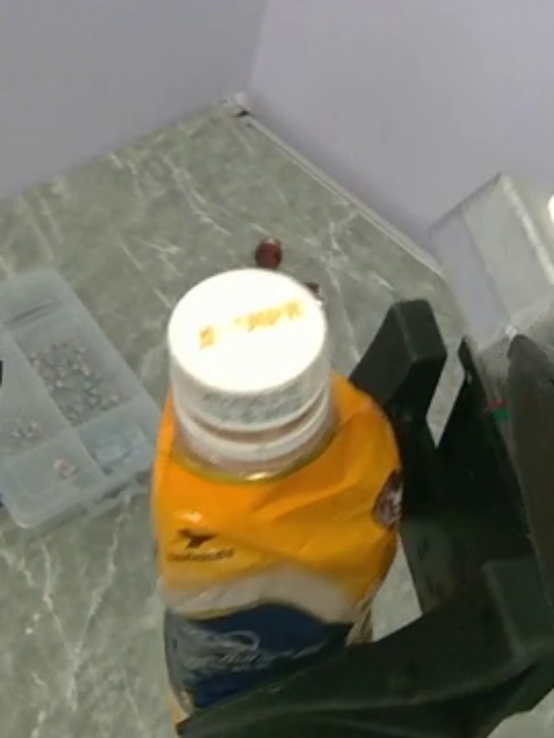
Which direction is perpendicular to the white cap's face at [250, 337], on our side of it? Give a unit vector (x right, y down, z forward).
(-0.01, -0.52, -0.86)
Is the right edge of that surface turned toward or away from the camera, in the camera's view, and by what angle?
3 degrees toward
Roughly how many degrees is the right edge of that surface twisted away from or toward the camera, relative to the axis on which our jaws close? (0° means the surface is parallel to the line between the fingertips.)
1 degree toward
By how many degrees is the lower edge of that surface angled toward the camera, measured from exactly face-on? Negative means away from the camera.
33
